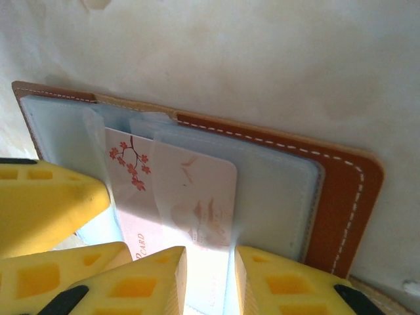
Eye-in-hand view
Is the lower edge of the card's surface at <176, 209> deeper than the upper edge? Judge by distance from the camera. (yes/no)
yes

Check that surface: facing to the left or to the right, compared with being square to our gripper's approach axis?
left

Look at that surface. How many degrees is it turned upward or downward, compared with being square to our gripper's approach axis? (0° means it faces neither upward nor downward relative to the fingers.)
4° down

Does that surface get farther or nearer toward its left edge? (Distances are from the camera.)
farther

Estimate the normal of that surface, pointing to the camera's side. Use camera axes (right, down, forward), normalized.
x=-0.50, y=0.42, z=-0.76

